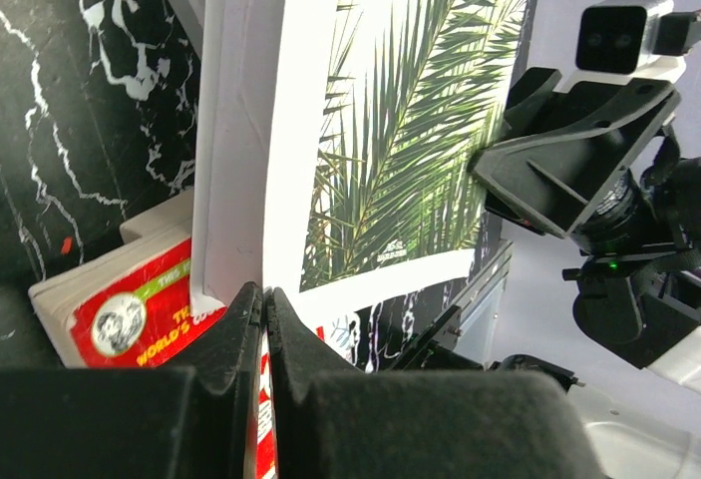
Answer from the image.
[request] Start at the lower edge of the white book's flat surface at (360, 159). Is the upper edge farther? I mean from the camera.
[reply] Nope
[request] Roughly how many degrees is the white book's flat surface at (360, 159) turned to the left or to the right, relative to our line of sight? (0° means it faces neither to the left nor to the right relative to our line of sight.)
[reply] 52° right
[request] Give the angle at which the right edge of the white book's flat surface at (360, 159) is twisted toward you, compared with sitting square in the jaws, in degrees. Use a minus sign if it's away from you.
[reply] -40
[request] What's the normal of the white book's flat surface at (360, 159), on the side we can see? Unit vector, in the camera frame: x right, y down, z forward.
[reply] [0.76, 0.28, -0.58]
